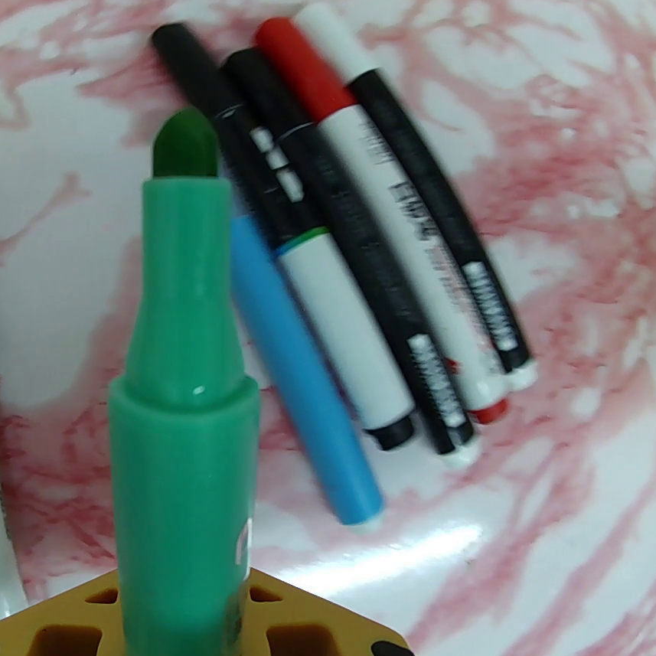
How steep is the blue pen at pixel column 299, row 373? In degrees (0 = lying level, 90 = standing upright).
0°
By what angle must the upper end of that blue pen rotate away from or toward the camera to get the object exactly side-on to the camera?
Turn it away from the camera by 8°
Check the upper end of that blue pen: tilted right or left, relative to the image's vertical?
Left
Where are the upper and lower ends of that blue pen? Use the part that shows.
column 225, row 222 and column 365, row 524
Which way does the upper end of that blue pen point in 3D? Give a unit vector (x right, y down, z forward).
(-0.43, -0.90, -0.08)
